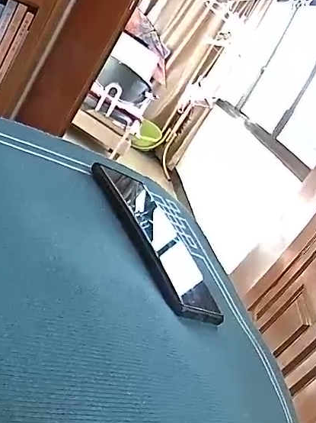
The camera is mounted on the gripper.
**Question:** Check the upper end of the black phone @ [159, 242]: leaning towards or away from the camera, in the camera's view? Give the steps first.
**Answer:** Ends: upper [101, 158]; lower [209, 330]
Axis, lower to upper (right, down, forward): x=-0.50, y=-0.68, z=0.53
Result: away from the camera

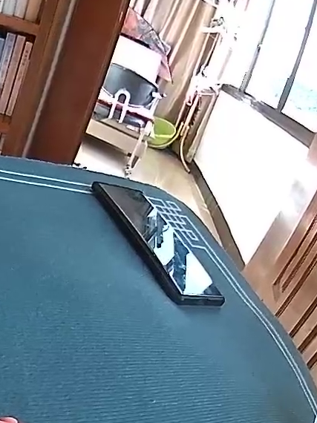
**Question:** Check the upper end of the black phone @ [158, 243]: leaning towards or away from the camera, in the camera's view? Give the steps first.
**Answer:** Ends: upper [99, 176]; lower [212, 313]
Axis, lower to upper (right, down, forward): x=-0.58, y=-0.60, z=0.54
Result: away from the camera

